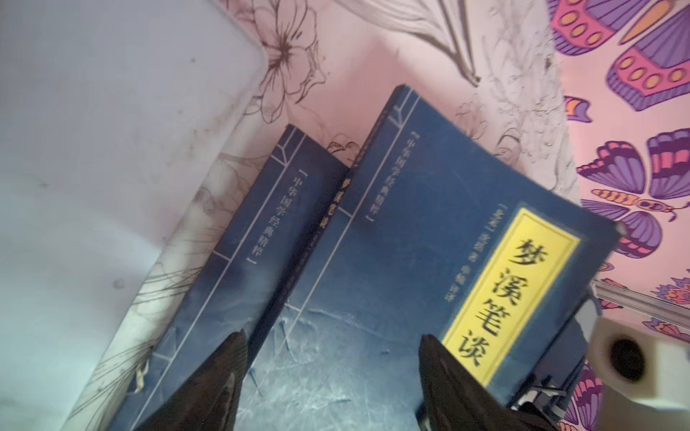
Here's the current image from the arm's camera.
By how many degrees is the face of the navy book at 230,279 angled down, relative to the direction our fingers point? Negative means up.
-18

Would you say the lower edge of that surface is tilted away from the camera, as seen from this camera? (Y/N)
Y

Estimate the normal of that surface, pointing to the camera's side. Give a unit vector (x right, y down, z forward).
x=0.35, y=0.16, z=-0.93

